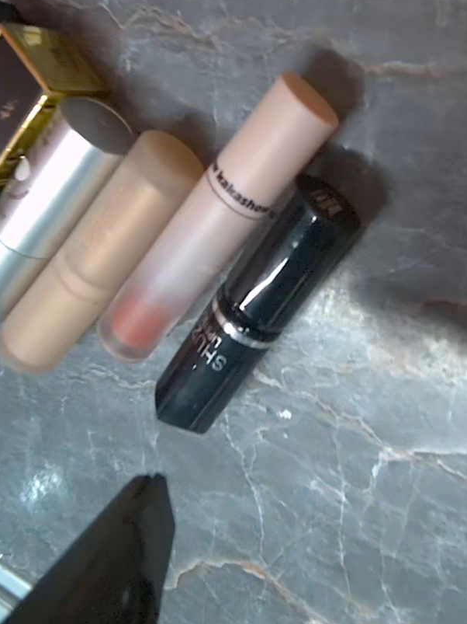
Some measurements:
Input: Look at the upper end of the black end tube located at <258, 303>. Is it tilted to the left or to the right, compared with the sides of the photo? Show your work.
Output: Ends: upper <338, 190>; lower <168, 428>
Result: Right.
